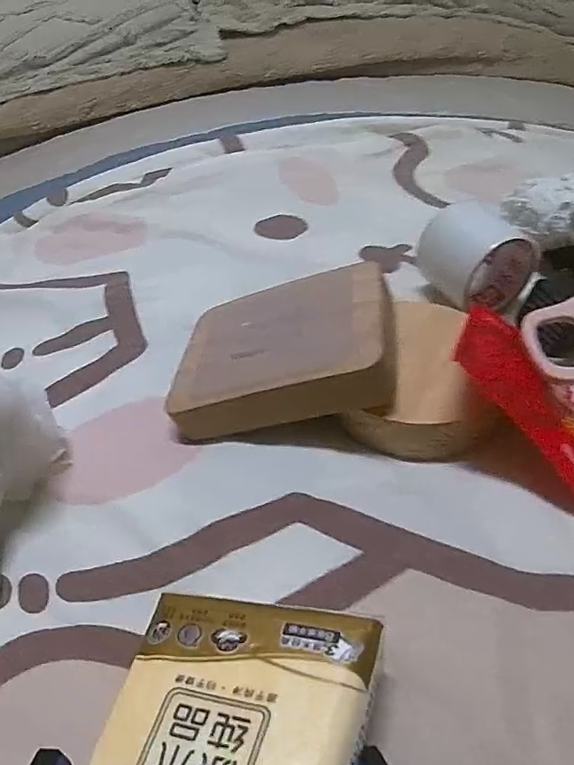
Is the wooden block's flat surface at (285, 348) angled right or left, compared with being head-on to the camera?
Left
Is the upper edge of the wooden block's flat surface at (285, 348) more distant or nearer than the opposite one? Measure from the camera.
More distant
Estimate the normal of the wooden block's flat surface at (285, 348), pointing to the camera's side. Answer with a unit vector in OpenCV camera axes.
[-0.41, -0.70, -0.59]
